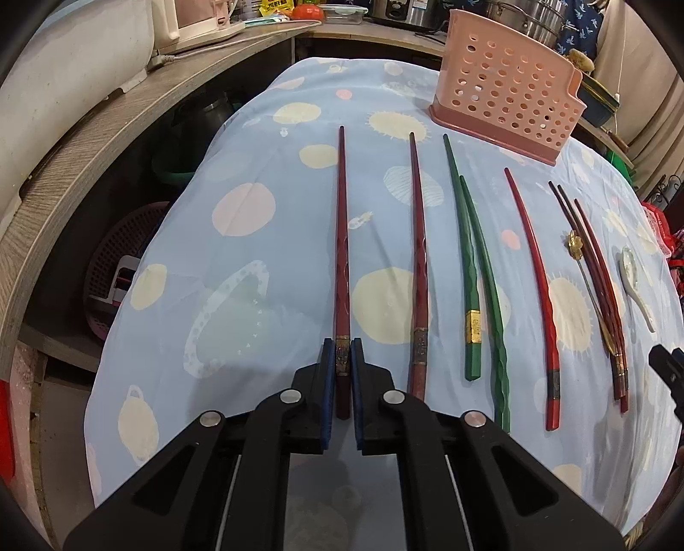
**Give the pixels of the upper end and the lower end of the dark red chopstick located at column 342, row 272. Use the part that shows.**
column 341, row 126 and column 342, row 419

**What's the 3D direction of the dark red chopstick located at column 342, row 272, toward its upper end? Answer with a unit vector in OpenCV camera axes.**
(0.00, -0.87, 0.49)

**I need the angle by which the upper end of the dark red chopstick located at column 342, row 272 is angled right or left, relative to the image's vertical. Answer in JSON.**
{"direction": "none", "degrees": 0}

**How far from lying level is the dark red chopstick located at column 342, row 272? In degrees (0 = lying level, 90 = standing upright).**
1°

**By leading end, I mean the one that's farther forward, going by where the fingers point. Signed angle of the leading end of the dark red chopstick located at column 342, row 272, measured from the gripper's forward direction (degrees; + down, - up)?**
-45

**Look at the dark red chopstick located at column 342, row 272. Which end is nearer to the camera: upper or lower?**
lower

